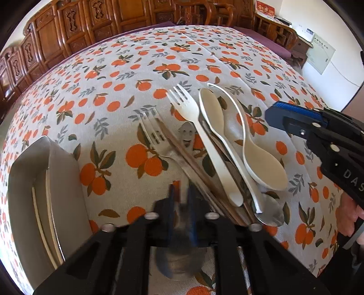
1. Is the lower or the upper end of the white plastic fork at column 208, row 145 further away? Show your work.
Ends: upper column 174, row 86; lower column 239, row 206
Axis, lower to upper (right, down, forward): (-0.38, -0.83, 0.41)
Result: The upper end.
